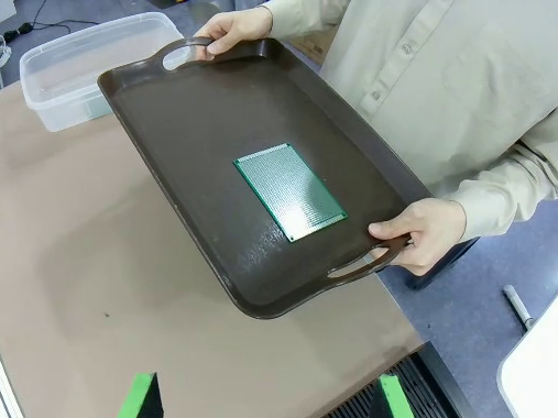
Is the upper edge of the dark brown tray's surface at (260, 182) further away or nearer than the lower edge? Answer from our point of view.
Further away.
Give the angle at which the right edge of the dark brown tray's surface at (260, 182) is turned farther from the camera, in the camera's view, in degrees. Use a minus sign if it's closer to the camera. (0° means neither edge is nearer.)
13
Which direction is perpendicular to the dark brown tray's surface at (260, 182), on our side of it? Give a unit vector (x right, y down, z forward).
x=0.22, y=-0.56, z=-0.80
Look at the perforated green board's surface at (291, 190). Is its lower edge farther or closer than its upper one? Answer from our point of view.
Closer.
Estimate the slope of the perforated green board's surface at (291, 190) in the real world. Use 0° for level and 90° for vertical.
4°.
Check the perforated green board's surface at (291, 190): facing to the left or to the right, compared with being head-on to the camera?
Right.
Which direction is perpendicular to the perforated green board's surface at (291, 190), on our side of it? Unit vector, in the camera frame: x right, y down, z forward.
x=0.22, y=-0.56, z=-0.80
